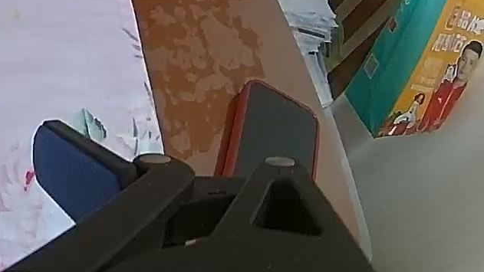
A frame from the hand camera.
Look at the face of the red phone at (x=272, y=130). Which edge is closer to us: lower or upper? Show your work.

Normal (right, down, forward): [0.57, -0.45, -0.69]
Result: The lower edge.

